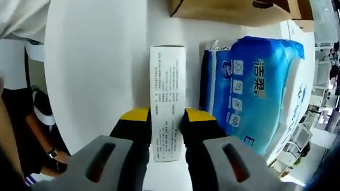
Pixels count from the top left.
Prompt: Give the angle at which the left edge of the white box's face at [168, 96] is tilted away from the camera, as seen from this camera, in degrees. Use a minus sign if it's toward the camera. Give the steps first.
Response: Normal (right, down, forward): x=0.10, y=0.17, z=-0.98
Result: -5

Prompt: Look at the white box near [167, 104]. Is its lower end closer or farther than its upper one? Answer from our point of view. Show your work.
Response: Ends: lower [166, 161]; upper [167, 45]
Axis, upper to lower (right, down, forward): x=-0.01, y=0.99, z=0.17
Result: farther

